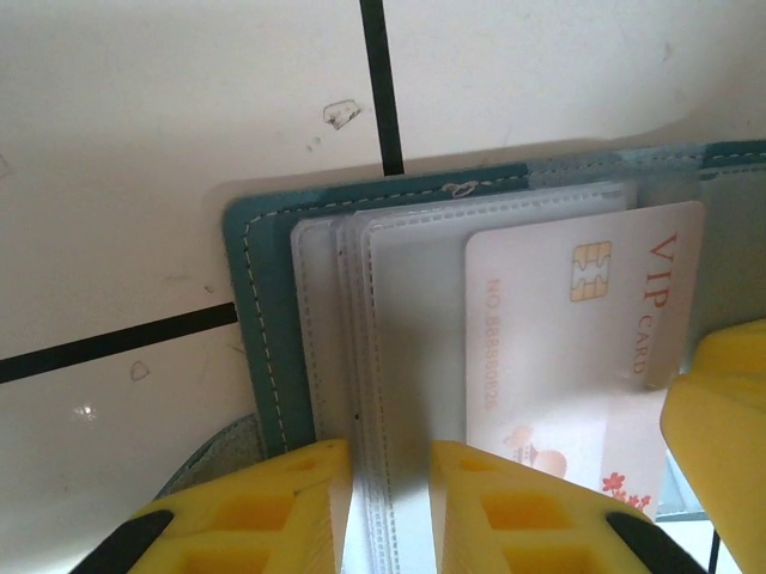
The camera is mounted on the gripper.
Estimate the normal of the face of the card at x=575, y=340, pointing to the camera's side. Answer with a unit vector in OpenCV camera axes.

(0.28, 0.30, -0.91)

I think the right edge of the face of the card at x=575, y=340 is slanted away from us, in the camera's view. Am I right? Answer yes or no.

Yes

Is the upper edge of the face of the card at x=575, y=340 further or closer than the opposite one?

Closer

